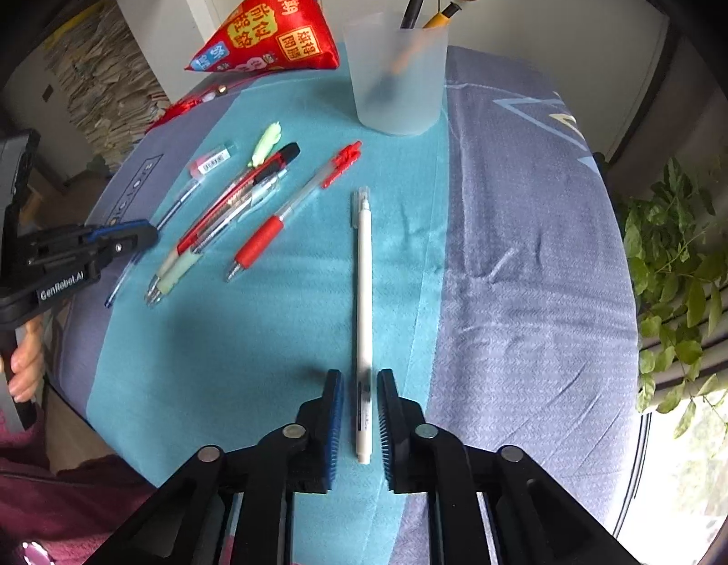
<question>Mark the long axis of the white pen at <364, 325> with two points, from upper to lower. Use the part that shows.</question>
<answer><364, 187> and <364, 463></answer>
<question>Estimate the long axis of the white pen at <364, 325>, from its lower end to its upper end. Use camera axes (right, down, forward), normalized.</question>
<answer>(0.00, -0.92, 0.40)</answer>
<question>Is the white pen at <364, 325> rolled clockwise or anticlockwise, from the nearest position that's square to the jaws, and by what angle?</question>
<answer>0 degrees</answer>
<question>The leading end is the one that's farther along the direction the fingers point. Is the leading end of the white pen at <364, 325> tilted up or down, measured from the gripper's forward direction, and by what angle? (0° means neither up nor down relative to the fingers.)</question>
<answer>Up by 56 degrees</answer>
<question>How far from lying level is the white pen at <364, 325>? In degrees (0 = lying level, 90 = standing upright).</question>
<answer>1 degree</answer>
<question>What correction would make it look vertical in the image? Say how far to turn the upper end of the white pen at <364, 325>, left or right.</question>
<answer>0 degrees</answer>
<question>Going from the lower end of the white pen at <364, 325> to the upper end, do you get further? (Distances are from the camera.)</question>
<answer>Yes</answer>
